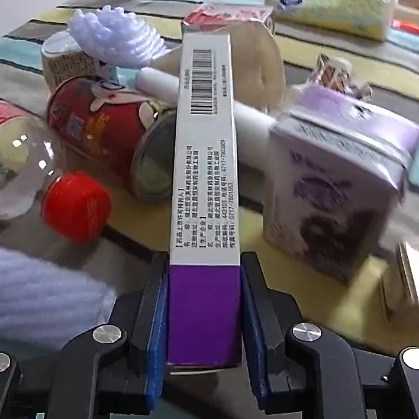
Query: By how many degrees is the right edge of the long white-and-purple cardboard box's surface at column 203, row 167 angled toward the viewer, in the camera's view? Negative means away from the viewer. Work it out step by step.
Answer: Normal (right, down, forward): (0.07, -0.38, -0.92)
Result: -3
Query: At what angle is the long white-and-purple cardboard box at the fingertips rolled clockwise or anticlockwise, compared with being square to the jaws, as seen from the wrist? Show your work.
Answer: Ends: upper column 205, row 28; lower column 204, row 371
Axis, lower to upper (right, down, forward): (0.00, -0.93, 0.36)
Fingers: (-0.03, -0.35, 0.94)
Result: clockwise by 1 degree
